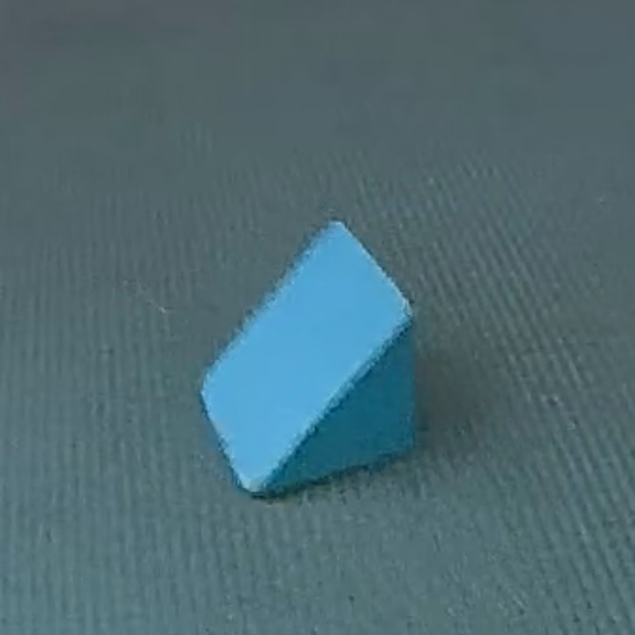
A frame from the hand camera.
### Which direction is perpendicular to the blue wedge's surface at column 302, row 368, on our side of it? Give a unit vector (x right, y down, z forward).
x=-0.70, y=-0.40, z=-0.59

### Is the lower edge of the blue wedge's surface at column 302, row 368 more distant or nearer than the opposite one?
nearer

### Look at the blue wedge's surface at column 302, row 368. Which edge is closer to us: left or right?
the right edge

